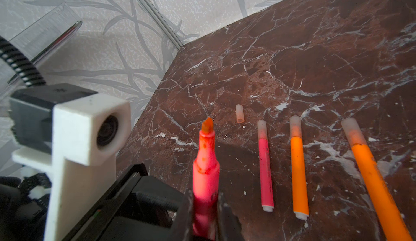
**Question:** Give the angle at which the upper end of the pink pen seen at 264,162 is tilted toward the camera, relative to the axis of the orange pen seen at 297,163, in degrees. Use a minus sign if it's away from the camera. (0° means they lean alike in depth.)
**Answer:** -1

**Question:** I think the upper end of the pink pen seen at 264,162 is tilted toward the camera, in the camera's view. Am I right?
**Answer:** no

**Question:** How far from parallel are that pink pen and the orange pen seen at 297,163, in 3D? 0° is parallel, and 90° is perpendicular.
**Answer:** 5 deg

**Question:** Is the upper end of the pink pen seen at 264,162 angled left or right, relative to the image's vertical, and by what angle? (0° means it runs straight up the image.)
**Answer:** left by 4 deg

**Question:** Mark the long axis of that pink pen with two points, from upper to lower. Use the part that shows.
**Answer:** 261,120 and 267,211

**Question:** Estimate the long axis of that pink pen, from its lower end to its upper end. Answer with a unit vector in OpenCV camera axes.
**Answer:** (0.14, -0.84, 0.52)

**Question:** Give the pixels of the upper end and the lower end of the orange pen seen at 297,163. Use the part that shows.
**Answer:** 293,115 and 302,219

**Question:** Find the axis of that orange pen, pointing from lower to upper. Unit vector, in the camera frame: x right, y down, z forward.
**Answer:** (0.22, -0.85, 0.47)

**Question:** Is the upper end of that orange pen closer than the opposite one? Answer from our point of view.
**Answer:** no

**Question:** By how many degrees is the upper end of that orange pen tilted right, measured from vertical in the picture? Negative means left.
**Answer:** -5

